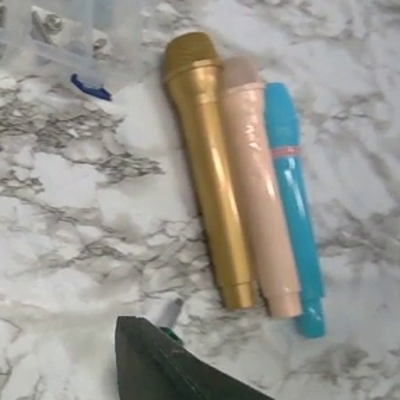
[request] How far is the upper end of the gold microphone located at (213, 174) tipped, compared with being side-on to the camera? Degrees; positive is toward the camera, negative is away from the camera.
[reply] -7
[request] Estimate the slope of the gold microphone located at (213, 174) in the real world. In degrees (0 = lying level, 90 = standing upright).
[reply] 3°
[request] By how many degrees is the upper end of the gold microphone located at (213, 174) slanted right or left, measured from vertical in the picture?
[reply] left by 12°
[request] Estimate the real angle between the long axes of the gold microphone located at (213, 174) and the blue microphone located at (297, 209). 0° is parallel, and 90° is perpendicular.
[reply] 2°
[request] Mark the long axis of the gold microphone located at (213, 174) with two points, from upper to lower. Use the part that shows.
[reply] (182, 35) and (241, 308)
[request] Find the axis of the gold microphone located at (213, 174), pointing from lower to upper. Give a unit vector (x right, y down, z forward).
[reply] [-0.21, -0.97, 0.07]
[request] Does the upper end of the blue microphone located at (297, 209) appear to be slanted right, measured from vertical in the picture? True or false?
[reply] false
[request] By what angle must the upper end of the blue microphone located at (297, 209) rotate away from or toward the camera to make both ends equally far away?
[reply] turn it toward the camera by 3°
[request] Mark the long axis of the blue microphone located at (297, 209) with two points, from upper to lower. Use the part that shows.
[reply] (272, 82) and (321, 336)
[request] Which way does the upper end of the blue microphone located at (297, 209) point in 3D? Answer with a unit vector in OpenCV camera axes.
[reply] [-0.19, -0.98, 0.09]
